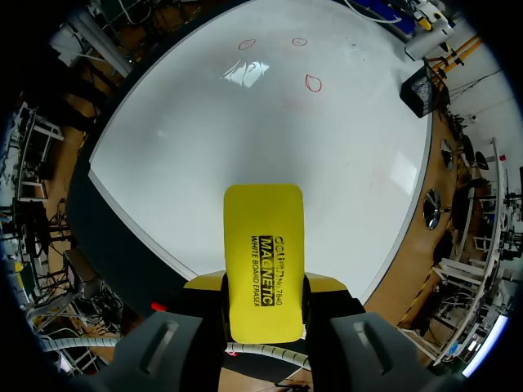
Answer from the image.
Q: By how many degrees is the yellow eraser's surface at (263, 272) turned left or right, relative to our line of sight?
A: right by 2°
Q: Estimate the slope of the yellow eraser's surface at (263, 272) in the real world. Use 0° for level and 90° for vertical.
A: 11°
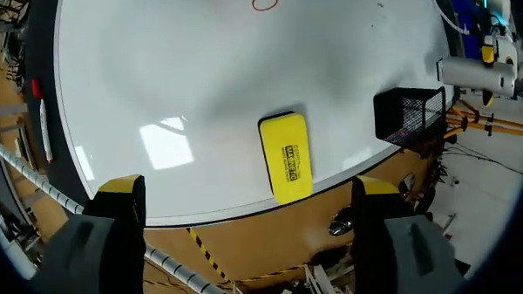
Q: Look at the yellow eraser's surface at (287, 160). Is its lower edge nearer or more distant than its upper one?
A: more distant
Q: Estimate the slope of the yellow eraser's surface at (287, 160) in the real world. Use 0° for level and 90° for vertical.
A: 2°
